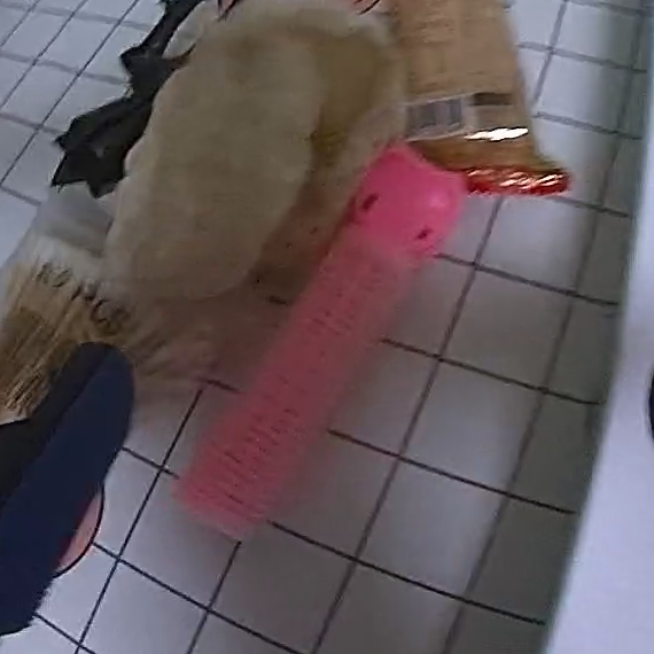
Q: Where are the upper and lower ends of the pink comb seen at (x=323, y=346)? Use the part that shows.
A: (x=435, y=162) and (x=209, y=526)
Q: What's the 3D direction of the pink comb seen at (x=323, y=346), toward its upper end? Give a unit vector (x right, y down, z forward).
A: x=0.52, y=-0.83, z=0.19
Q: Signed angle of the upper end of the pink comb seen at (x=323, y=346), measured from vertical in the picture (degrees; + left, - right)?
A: -32
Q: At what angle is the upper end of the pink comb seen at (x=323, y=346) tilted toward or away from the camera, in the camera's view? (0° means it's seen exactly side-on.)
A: Away from the camera by 11°.
